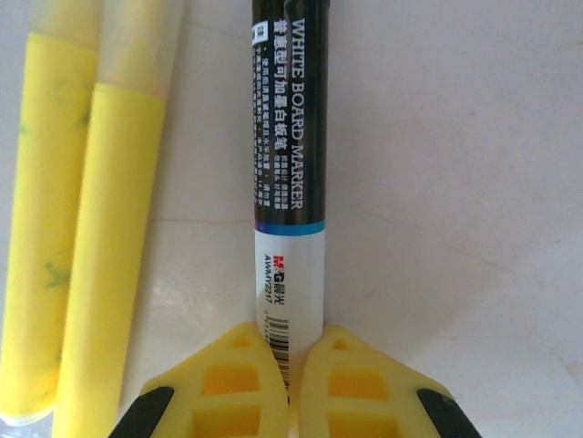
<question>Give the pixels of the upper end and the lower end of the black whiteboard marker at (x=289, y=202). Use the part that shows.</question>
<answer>(x=287, y=0) and (x=290, y=394)</answer>
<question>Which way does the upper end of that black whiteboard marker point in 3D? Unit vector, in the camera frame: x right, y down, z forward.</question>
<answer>[-0.01, -0.98, -0.21]</answer>
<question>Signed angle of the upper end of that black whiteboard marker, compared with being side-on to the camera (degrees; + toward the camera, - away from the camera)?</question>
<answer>12</answer>
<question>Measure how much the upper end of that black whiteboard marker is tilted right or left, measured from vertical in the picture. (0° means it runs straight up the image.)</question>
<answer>0°</answer>
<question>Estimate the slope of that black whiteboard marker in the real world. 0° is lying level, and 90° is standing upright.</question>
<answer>0°</answer>
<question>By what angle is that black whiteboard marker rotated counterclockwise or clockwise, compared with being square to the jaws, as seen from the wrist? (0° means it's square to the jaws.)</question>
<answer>counterclockwise by 1°</answer>
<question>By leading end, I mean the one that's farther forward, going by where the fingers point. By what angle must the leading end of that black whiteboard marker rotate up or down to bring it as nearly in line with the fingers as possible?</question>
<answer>turn it down by 75°</answer>
